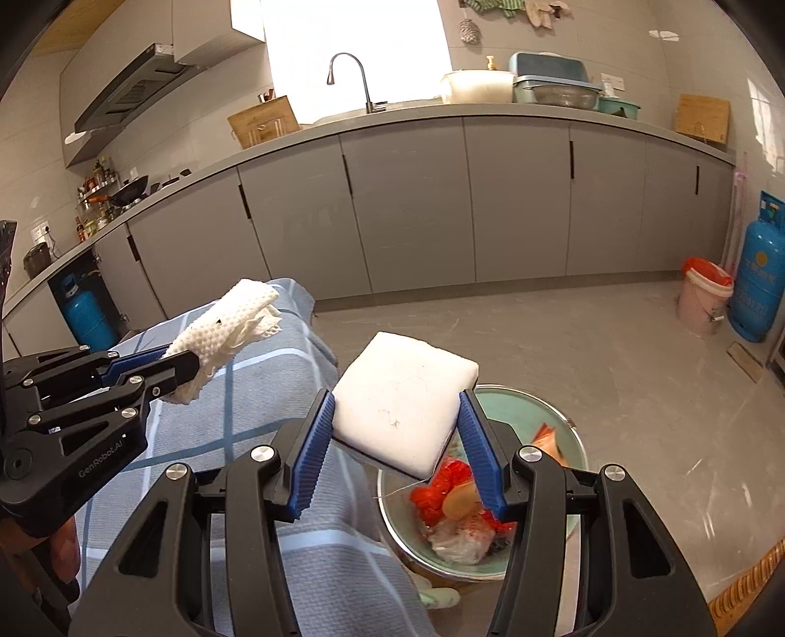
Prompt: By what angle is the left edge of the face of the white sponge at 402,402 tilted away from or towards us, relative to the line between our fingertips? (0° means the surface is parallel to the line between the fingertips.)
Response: Away from us by 6 degrees

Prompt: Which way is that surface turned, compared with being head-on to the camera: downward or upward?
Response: Upward

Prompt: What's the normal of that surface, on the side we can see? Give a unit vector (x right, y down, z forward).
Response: [-0.11, -0.69, -0.71]

